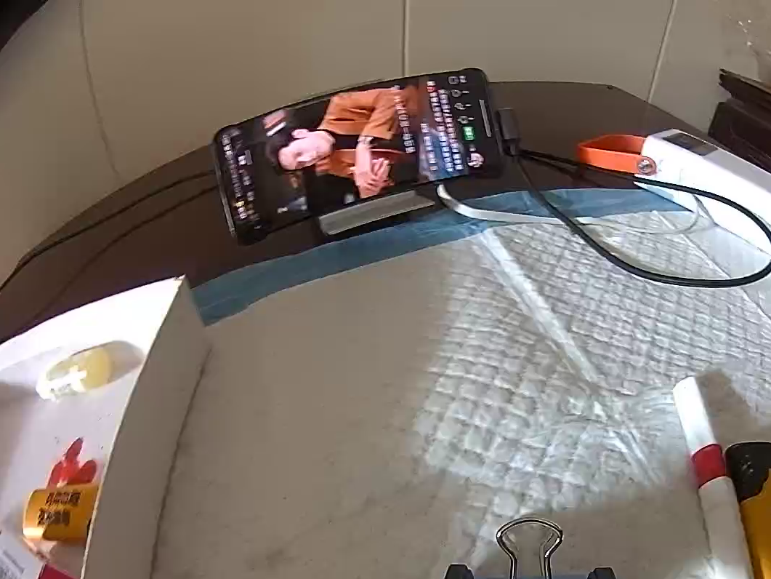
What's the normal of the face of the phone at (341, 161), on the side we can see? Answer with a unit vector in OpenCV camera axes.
[0.16, 0.10, -0.98]
